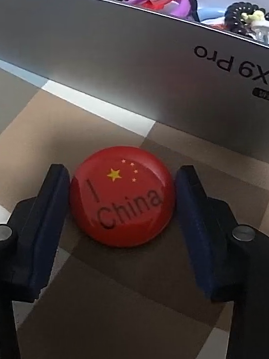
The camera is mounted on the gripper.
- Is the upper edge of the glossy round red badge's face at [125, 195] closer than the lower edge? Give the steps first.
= Normal (right, down, forward): (0.00, -0.34, -0.94)
Result: no
